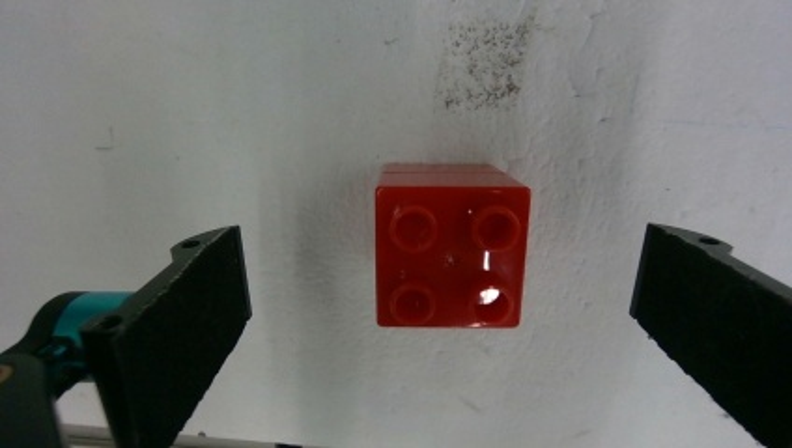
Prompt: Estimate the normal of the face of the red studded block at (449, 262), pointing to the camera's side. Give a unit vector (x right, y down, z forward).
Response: (-0.01, 0.27, -0.96)

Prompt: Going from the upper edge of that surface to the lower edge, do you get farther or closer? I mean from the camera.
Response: farther

